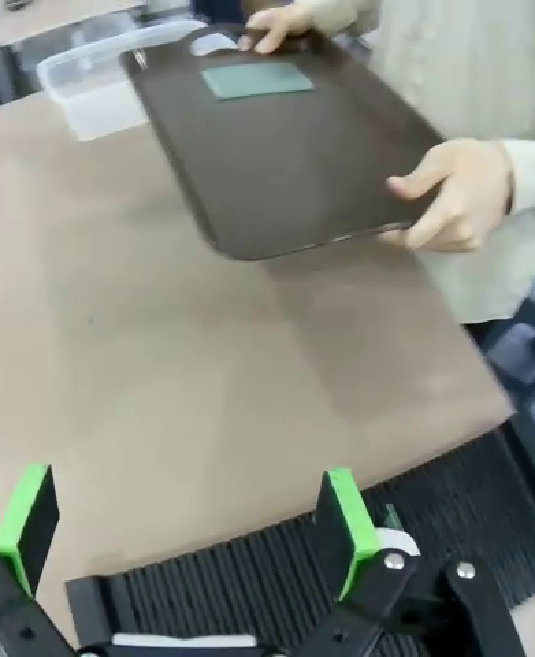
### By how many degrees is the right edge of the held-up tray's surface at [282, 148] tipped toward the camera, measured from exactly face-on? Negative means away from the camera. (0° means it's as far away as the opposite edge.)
-8

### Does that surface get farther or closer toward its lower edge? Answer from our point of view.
Closer

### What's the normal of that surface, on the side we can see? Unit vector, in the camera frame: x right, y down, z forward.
[0.08, -0.54, -0.84]

